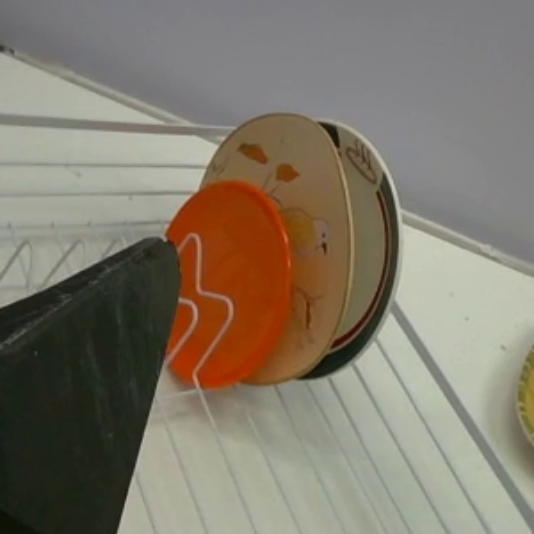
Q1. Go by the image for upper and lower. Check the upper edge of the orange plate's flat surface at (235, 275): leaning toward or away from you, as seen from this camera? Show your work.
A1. Normal (right, down, forward): x=-0.60, y=-0.12, z=-0.79
Result: Away.

